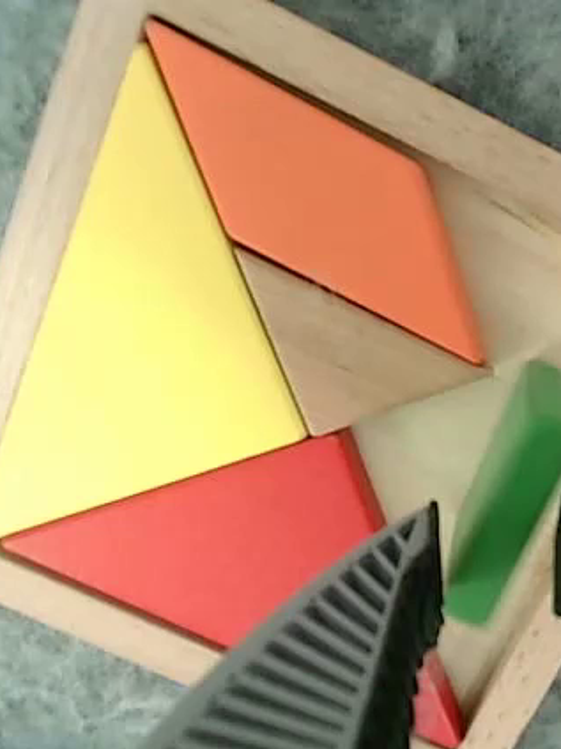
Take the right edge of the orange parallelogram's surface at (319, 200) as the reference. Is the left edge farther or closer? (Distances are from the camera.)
Farther

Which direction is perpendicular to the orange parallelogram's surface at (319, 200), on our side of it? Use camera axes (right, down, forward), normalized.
(-0.28, 0.15, -0.95)

